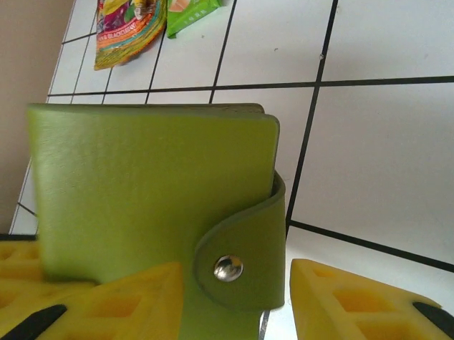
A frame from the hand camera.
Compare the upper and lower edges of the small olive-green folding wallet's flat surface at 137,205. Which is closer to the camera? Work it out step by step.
Normal (right, down, forward): (0.03, 0.21, -0.98)
Result: The upper edge.
